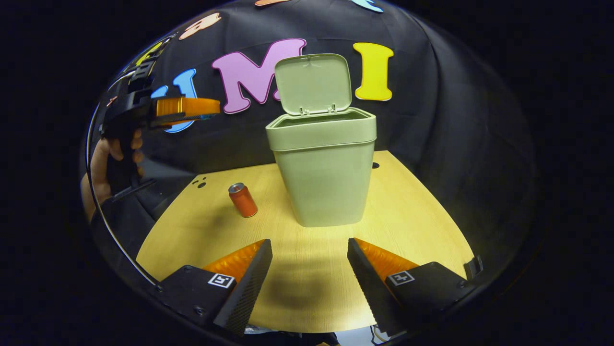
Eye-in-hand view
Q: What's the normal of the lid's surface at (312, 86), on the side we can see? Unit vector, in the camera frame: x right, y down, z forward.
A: (-0.03, 0.54, -0.84)
